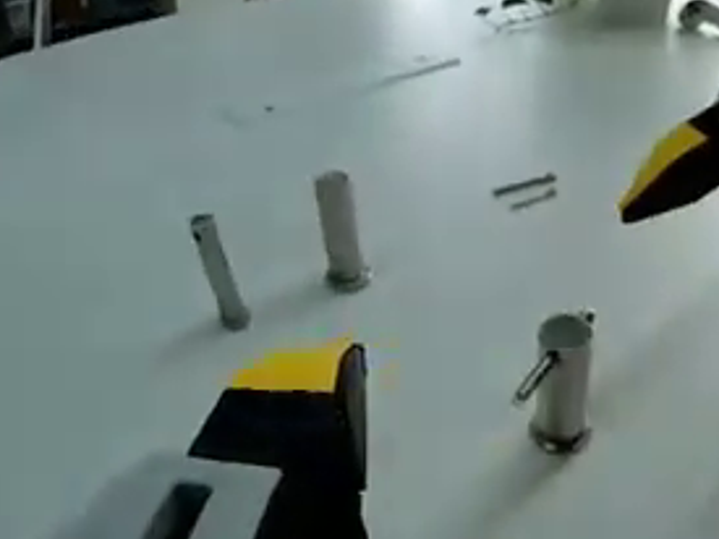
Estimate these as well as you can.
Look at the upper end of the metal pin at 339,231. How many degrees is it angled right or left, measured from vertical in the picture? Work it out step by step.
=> Ends: upper 330,171; lower 351,290
Result: left by 10°
